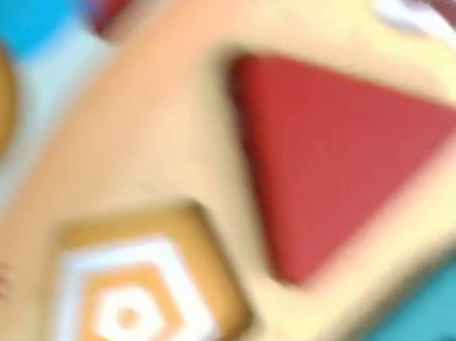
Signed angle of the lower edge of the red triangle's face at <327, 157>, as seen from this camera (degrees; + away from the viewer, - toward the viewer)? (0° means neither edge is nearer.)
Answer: -2
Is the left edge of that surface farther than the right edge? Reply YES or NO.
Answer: NO
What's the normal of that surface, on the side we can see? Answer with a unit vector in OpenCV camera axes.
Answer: (0.26, -0.02, -0.96)
